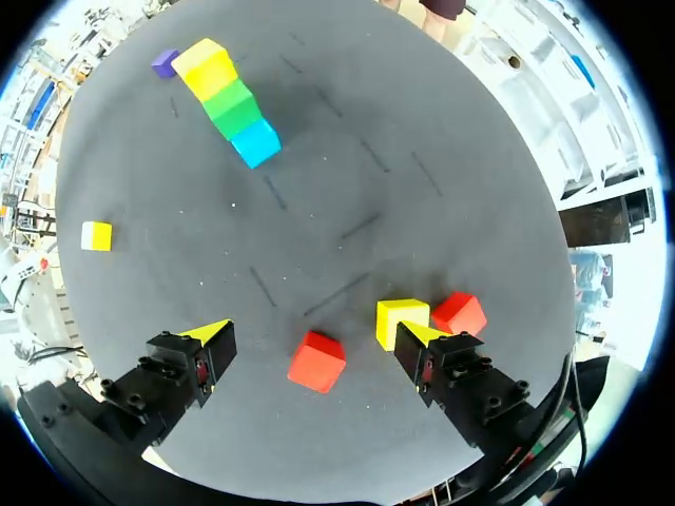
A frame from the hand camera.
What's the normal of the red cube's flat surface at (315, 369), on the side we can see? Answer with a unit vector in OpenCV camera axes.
[0.06, -0.03, -1.00]
